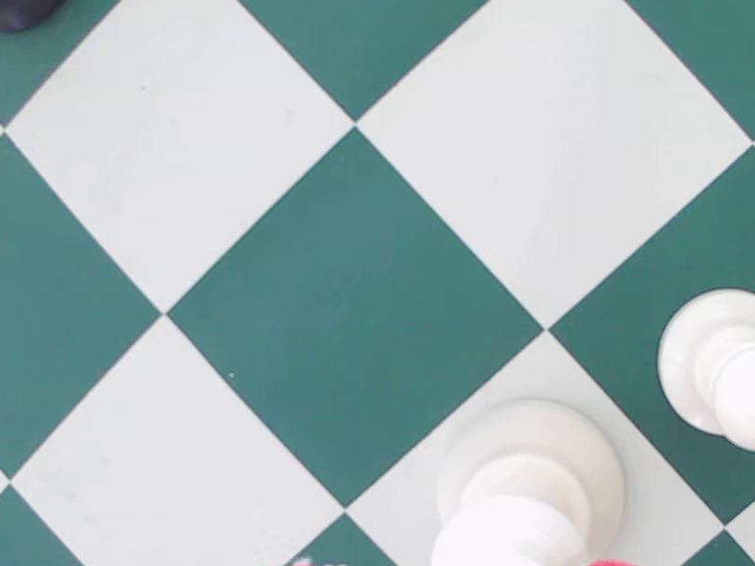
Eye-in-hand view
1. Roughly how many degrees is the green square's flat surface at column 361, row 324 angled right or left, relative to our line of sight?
left by 9°
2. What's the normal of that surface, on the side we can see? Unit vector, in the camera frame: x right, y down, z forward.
x=-0.14, y=0.10, z=-0.98
